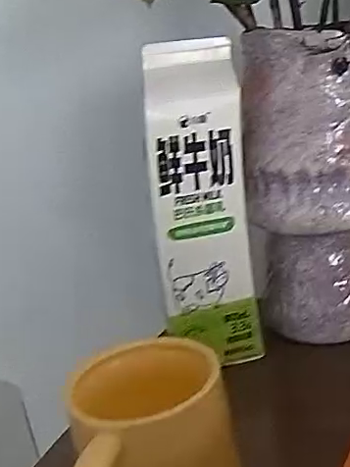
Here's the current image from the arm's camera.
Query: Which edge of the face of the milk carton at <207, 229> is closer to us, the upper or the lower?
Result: upper
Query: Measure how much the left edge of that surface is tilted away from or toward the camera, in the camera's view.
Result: 9° toward
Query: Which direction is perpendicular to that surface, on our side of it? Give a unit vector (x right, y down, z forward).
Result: [0.11, 0.24, -0.96]
